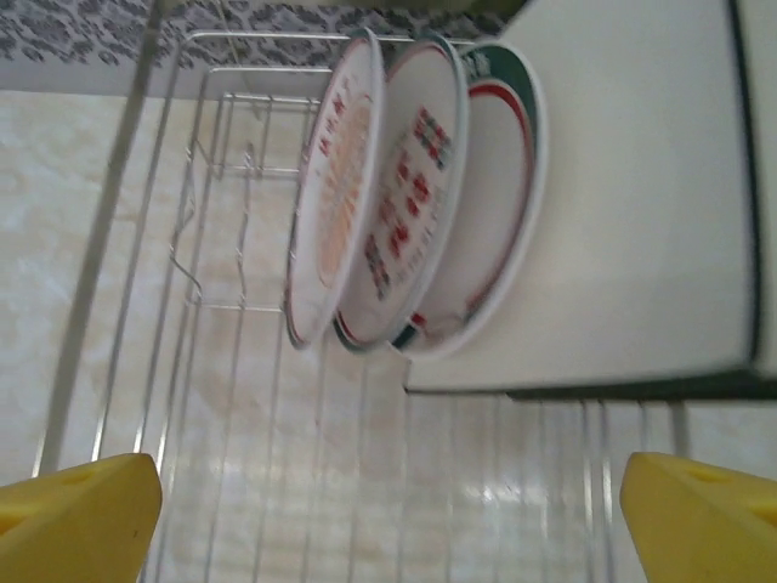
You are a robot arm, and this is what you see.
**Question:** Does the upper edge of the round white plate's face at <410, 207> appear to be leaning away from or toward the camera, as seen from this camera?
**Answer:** Away

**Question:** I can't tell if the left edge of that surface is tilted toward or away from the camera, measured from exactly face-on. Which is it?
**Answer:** Away

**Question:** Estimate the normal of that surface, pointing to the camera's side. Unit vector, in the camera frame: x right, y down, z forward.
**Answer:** x=-0.90, y=-0.15, z=-0.41

